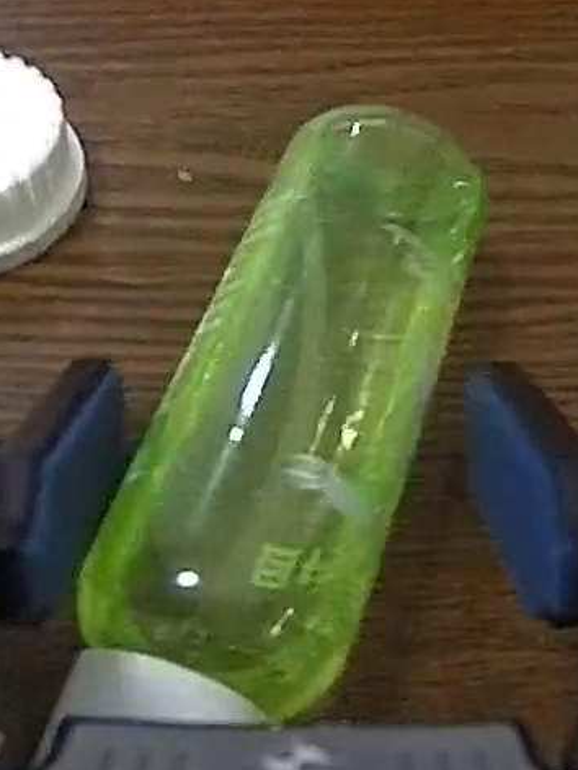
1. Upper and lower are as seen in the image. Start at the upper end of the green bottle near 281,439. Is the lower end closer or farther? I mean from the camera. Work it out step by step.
Ends: lower 152,760; upper 406,113
Axis, upper to lower (right, down, forward): [-0.32, 0.80, -0.50]
Result: Closer.
